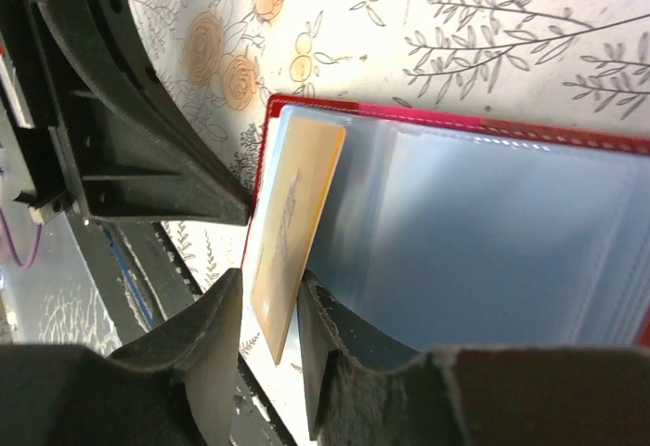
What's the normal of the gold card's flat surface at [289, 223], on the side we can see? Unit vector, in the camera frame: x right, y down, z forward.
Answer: [-0.86, -0.06, -0.50]
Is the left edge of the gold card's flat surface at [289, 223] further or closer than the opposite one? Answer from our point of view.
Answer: Further.
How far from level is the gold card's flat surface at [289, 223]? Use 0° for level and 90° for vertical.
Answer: 21 degrees.
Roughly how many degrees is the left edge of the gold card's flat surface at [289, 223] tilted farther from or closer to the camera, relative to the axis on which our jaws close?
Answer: Farther from the camera by 67 degrees.
